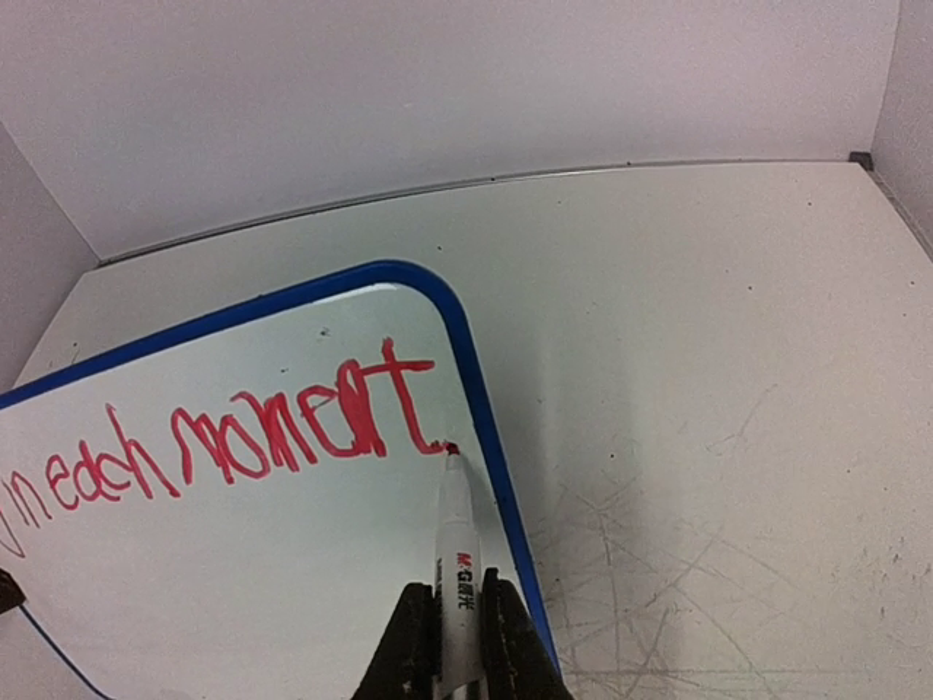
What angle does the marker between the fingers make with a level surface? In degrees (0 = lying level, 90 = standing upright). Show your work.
Ends: upper (454, 443); lower (462, 699)
Axis, lower to upper (right, down, forward): x=-0.04, y=-0.25, z=0.97
Up: x=-0.22, y=-0.62, z=-0.75
Result: 34°

